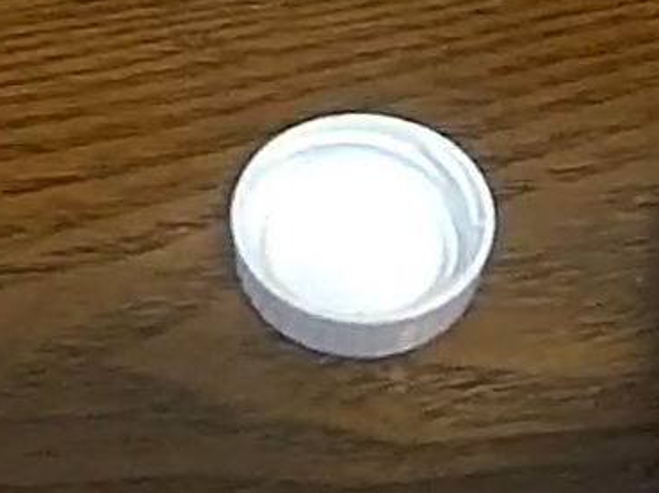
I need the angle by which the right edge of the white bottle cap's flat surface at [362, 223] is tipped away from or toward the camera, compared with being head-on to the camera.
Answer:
2 degrees away
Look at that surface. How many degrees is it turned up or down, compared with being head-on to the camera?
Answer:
34 degrees up
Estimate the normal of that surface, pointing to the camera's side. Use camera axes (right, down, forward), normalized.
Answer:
(0.02, -0.54, -0.84)
